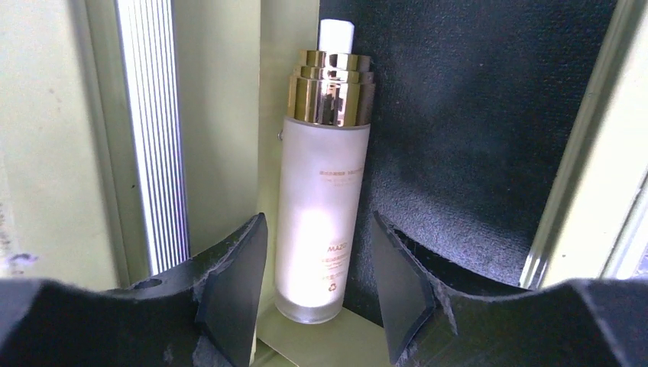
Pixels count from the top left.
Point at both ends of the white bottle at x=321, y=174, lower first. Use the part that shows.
x=309, y=323 and x=334, y=20
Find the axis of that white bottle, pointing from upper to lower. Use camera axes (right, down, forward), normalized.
(-0.08, 0.95, 0.31)
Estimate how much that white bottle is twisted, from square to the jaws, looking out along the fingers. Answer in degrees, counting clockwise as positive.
6
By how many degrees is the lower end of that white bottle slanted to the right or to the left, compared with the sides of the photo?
5° left
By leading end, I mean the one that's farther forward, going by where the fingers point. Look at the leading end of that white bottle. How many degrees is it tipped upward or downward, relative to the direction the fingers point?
57° up
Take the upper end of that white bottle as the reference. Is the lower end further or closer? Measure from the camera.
further
